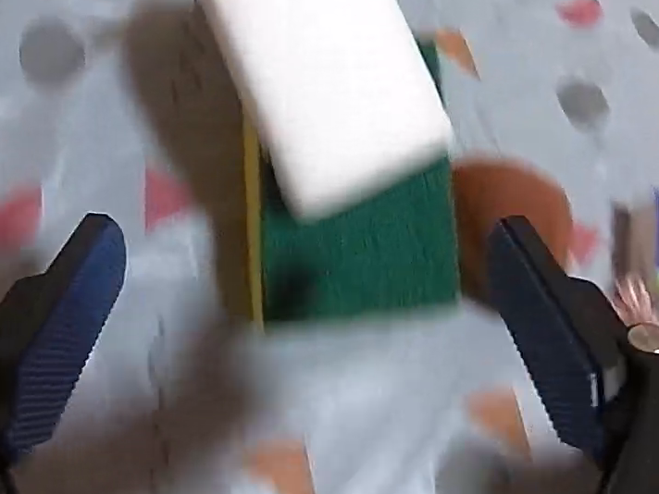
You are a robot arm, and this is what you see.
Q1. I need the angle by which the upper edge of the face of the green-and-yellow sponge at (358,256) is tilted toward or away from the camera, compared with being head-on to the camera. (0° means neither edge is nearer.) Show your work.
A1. Normal (right, down, forward): (0.28, 0.05, -0.96)
Result: 4 degrees toward the camera.

